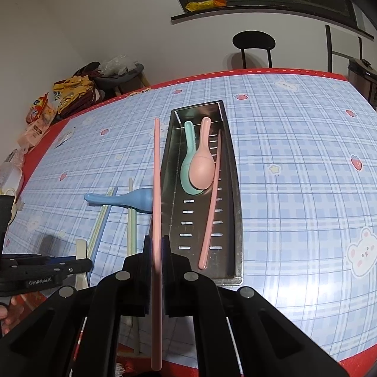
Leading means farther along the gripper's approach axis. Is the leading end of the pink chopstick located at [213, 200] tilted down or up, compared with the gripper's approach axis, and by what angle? Up by 45 degrees
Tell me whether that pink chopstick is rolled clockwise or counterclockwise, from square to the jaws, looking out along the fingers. Clockwise
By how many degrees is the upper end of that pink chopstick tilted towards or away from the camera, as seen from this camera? Away by 36 degrees
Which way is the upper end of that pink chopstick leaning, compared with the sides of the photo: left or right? Right
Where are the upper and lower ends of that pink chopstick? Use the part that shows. [220, 130] and [200, 269]
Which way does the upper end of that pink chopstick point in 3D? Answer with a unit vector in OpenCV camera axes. x=0.19, y=-0.82, z=0.54
